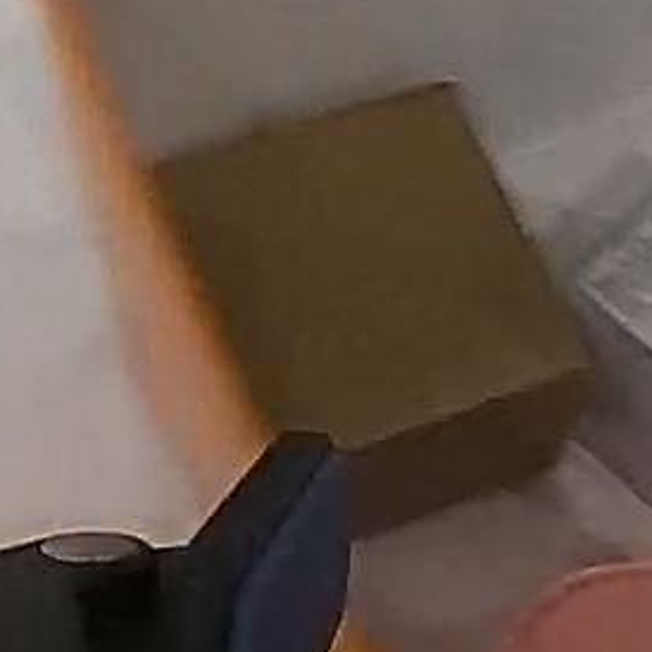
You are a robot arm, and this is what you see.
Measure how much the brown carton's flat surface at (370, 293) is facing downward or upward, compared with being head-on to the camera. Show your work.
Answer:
Normal (right, down, forward): x=0.01, y=-0.44, z=-0.90
Result: 27° up
